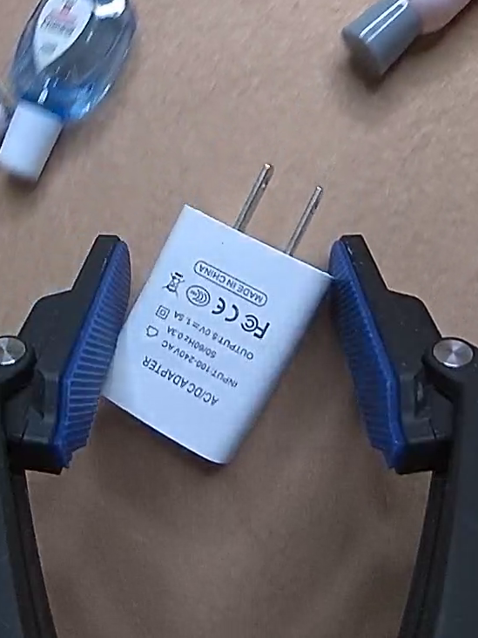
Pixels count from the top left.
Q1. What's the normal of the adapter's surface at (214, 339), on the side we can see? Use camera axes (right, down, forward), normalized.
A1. x=-0.13, y=0.05, z=-0.99

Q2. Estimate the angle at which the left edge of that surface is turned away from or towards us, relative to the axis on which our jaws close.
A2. 9° away from us

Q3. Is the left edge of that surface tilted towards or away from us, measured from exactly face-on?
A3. away from us

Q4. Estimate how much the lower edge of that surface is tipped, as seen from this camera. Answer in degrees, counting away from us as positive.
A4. 5

